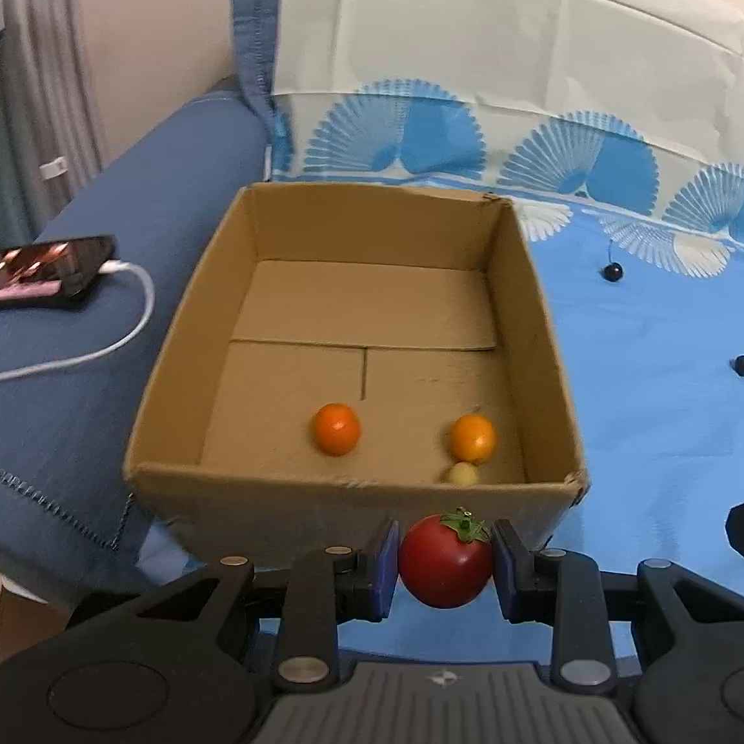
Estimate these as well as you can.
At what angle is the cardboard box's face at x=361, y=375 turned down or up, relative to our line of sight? 40° up
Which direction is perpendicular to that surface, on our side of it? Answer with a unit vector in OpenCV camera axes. [0.01, -0.64, -0.77]
